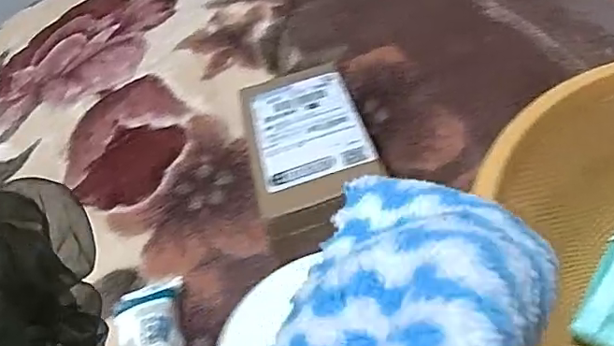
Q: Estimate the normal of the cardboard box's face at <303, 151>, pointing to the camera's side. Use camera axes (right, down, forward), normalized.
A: (-0.24, -0.74, -0.63)
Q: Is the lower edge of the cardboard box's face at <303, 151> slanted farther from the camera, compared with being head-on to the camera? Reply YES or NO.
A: NO
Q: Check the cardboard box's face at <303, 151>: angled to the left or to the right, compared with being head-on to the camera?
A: To the left.
